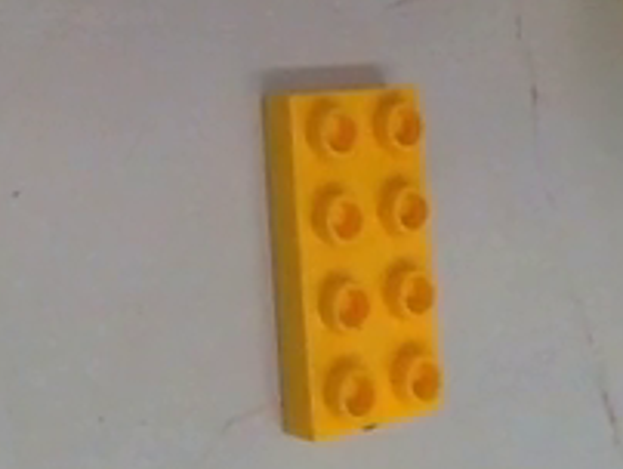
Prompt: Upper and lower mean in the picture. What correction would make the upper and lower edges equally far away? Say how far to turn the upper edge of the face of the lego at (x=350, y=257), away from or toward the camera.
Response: Turn it 5 degrees away from the camera

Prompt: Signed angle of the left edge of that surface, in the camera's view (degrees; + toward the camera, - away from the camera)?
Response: 35

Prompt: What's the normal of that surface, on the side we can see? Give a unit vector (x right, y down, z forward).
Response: (0.54, 0.06, -0.84)

